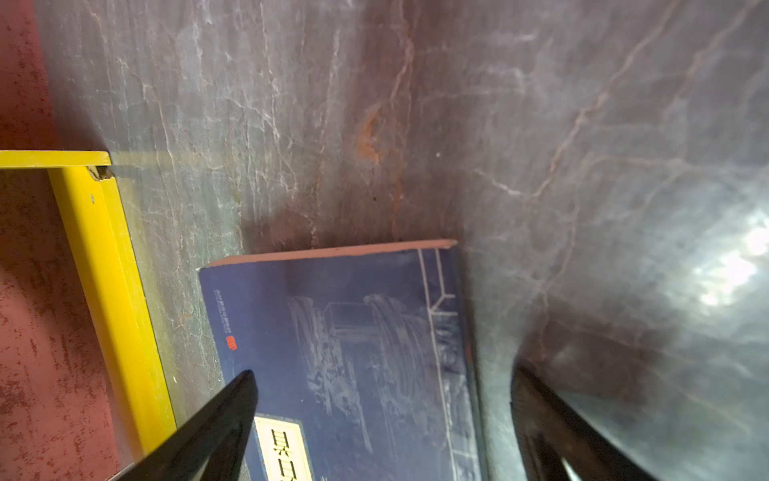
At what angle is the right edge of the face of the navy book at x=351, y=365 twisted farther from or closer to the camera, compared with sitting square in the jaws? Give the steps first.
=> Normal (right, down, forward): [-0.40, 0.23, -0.89]
Line between the fingertips: [1.00, 0.00, 0.03]
Result: closer to the camera by 25 deg
